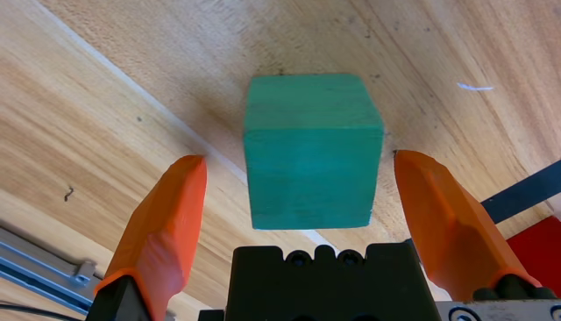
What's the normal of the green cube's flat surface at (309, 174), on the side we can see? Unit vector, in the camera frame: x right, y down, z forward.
[0.00, 0.58, -0.81]
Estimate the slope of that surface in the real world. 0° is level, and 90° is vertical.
0 degrees
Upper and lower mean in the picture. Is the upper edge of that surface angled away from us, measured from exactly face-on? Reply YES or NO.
NO
